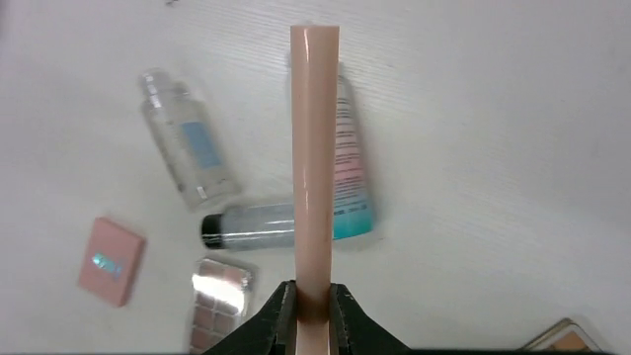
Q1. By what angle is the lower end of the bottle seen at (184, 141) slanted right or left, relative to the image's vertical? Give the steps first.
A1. Ends: lower (213, 206); upper (152, 69)
Result: right by 24°

